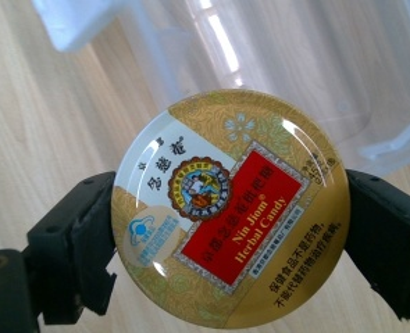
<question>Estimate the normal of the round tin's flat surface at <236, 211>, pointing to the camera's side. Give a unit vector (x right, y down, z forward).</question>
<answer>(0.02, 0.06, -1.00)</answer>
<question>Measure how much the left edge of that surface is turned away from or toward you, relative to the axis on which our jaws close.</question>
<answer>1° toward</answer>
